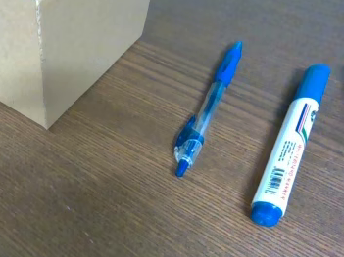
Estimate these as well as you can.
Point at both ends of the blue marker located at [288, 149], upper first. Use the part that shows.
[320, 65] and [260, 225]

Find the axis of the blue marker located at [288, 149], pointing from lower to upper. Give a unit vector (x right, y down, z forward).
[0.35, -0.66, 0.67]

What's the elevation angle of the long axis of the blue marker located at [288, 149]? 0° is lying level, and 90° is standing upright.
0 deg

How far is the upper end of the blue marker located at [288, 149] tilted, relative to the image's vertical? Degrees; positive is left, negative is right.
-20

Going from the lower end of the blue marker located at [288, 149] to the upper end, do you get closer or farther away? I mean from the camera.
Farther away

